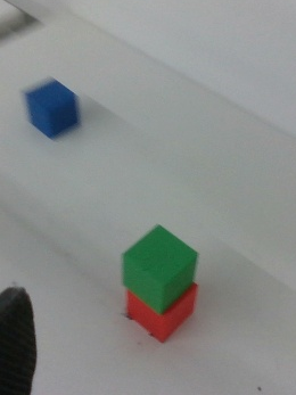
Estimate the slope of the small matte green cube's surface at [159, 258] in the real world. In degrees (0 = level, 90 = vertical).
1°
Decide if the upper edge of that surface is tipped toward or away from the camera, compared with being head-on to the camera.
Away from the camera
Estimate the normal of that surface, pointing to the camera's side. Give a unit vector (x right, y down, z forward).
[0.03, -0.63, -0.78]
